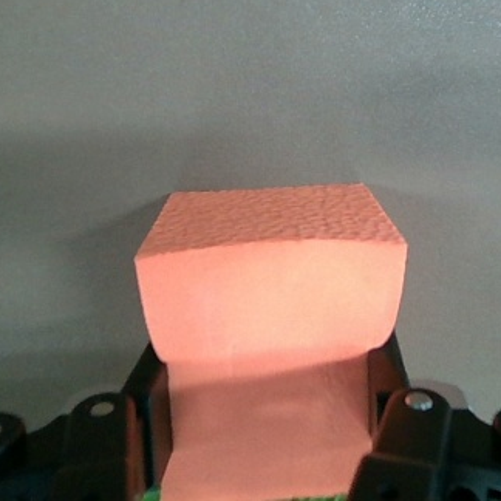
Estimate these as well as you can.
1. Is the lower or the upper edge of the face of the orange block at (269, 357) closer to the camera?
upper
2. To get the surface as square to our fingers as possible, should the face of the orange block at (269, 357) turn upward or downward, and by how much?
turn it 1 degree up
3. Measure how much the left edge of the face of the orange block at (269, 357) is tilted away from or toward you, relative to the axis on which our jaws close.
4 degrees toward
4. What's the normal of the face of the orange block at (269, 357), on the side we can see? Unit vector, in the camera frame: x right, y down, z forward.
x=-0.02, y=0.32, z=-0.95
